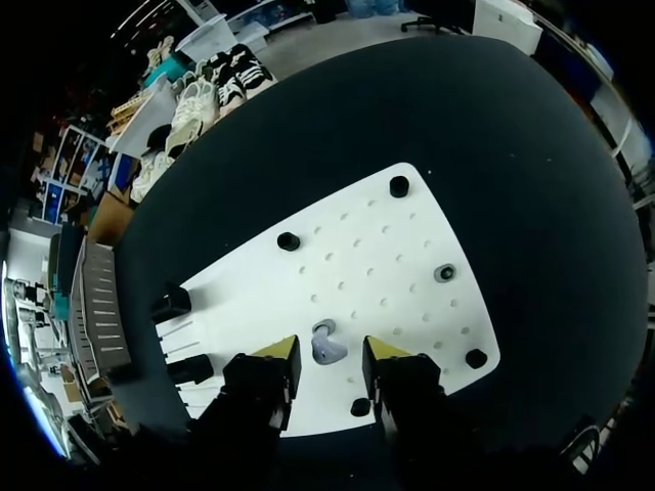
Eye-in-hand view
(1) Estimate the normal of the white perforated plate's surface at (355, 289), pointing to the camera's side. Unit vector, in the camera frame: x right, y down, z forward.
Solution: x=-0.26, y=-0.18, z=-0.95
